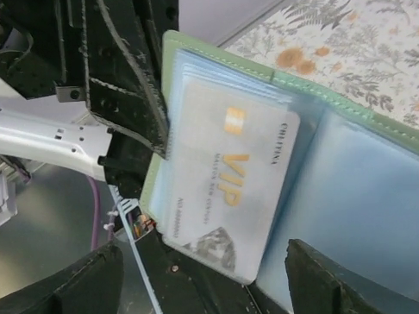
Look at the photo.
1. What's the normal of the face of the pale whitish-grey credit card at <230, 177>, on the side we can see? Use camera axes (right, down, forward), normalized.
x=-0.44, y=0.30, z=-0.85
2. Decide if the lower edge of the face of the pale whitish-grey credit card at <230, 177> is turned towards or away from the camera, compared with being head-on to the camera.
away from the camera
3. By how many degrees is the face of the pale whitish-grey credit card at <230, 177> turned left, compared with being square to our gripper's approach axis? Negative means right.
28
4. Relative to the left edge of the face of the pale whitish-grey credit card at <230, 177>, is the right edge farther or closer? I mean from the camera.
closer
